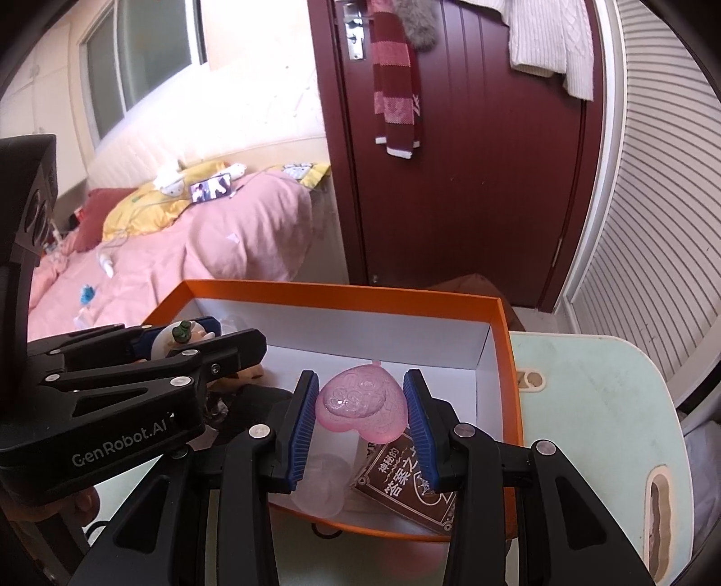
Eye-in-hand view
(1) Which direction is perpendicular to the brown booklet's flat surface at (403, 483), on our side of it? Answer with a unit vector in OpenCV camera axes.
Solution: (0.01, -0.77, -0.64)
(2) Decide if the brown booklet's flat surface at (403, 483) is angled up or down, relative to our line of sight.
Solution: Up.
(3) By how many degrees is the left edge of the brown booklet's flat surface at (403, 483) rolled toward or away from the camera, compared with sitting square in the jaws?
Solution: 0°.
